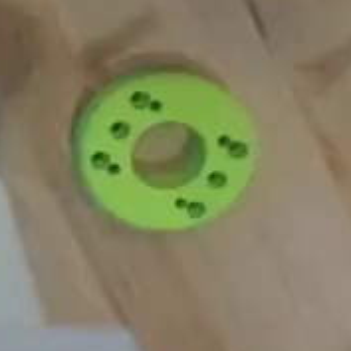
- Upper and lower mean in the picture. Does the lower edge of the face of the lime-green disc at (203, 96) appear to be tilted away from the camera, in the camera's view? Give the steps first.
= Normal (right, down, forward): x=0.34, y=0.33, z=-0.88
Result: Yes
